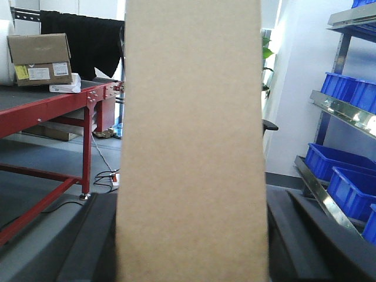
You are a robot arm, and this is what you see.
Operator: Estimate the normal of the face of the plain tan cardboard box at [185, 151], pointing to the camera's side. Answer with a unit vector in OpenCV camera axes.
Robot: x=0.02, y=-0.11, z=-0.99
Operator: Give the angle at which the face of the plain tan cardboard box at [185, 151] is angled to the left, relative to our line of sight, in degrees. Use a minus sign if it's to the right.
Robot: -1
